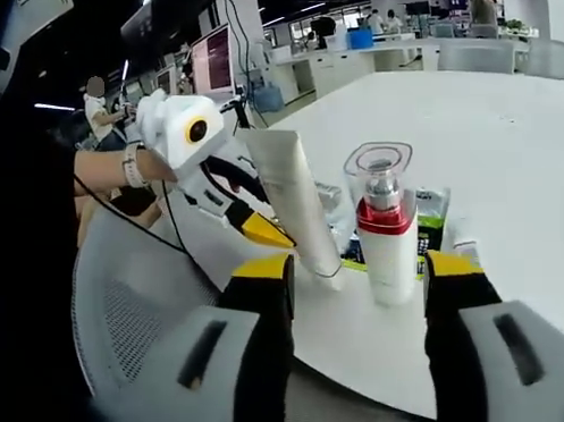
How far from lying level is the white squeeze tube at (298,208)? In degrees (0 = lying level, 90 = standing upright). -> 86°
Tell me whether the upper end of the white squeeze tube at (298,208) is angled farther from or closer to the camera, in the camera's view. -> closer
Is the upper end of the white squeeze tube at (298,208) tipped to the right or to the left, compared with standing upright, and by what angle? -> 0°
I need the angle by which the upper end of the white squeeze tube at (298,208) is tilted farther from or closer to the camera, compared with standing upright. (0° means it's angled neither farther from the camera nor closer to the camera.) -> farther by 4°
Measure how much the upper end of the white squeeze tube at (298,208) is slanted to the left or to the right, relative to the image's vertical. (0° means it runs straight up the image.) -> left by 24°
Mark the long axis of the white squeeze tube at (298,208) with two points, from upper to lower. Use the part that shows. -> (265,124) and (338,289)
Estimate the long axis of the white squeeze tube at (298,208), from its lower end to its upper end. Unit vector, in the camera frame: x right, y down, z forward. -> x=-0.36, y=-0.76, z=-0.54
